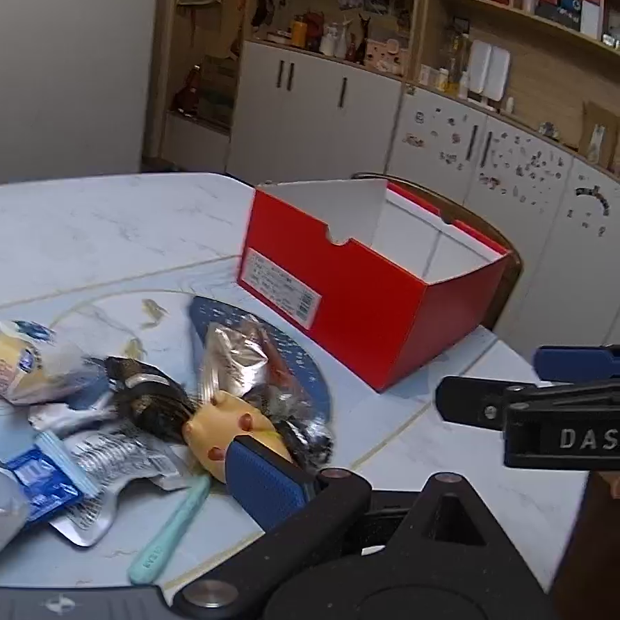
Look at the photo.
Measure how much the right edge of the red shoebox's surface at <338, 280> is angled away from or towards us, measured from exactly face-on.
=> towards us by 35°
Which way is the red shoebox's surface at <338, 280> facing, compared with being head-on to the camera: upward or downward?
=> downward
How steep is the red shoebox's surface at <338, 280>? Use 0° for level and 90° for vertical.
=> 90°
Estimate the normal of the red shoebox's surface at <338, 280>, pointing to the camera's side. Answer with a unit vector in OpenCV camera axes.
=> x=-0.61, y=0.20, z=-0.77
